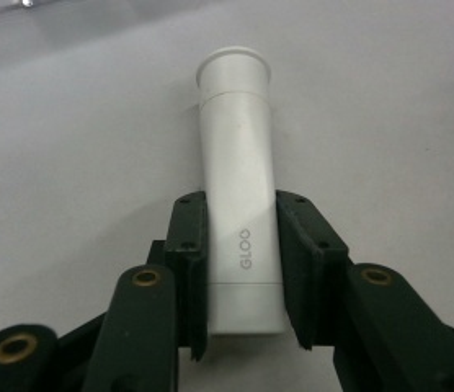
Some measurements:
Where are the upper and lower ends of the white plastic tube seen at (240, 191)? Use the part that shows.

(231, 47) and (248, 333)

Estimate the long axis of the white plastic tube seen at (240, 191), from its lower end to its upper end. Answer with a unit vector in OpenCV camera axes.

(-0.04, -0.95, 0.30)

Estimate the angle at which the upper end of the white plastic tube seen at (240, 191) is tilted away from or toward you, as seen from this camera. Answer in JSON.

{"direction": "away", "degrees": 21}

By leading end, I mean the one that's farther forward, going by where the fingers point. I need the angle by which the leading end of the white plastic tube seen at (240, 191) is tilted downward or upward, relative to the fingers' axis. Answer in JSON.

{"direction": "up", "degrees": 55}

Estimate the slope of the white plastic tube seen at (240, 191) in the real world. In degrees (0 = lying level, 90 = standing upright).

9°

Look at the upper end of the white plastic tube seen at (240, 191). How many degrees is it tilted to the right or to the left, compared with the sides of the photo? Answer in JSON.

{"direction": "left", "degrees": 3}

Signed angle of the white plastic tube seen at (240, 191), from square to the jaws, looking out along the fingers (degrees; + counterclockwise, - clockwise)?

2

